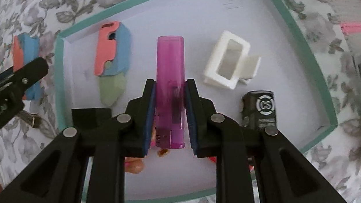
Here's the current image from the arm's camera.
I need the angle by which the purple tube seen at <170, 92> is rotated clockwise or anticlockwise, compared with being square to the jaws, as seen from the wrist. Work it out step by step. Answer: Ends: upper <170, 36>; lower <169, 148>
Axis, lower to upper (right, down, forward): (0.00, -1.00, -0.07)
Fingers: (-0.06, -0.58, 0.81)
Result: 1 deg clockwise
